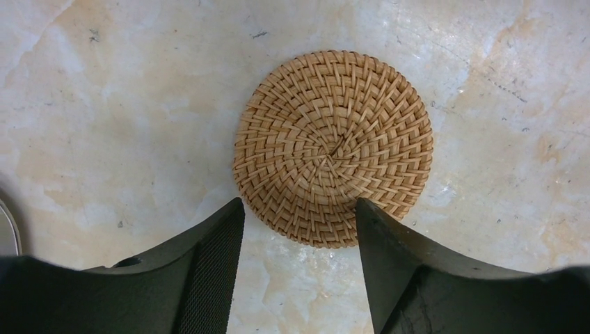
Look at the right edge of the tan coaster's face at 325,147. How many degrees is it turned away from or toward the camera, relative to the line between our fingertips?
4° toward.
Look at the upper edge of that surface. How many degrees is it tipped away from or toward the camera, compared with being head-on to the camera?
8° toward.
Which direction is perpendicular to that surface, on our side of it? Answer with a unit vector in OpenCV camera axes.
(-0.09, 0.20, -0.98)
